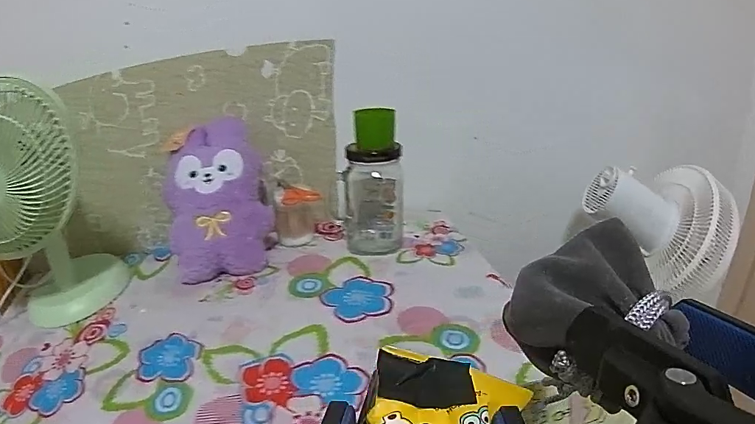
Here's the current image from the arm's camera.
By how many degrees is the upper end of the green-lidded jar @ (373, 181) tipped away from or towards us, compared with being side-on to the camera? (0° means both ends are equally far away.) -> towards by 12 deg
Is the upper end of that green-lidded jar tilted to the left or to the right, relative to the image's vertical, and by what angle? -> left by 1 deg
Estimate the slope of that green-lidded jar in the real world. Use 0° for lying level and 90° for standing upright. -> 83 deg
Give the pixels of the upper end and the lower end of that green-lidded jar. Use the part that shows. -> (373, 107) and (375, 255)
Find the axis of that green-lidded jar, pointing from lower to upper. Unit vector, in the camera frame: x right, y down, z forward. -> x=-0.02, y=-0.96, z=-0.26
